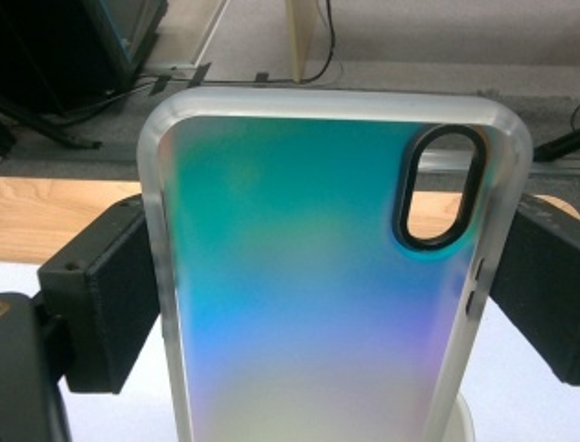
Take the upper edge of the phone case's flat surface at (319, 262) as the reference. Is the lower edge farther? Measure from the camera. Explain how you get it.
Normal (right, down, forward): [0.00, 0.43, -0.90]
Result: yes

